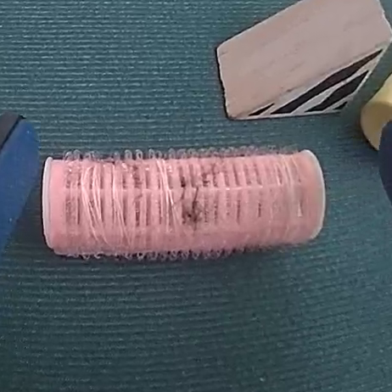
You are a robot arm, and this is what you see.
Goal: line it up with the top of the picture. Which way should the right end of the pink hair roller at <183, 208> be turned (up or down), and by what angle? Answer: turn it down by 3°
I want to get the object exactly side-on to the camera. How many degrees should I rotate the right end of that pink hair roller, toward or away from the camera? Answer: turn it toward the camera by 5°
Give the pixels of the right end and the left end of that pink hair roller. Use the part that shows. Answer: <325, 194> and <41, 211>
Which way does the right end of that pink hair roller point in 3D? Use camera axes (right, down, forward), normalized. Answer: x=0.99, y=-0.07, z=0.10
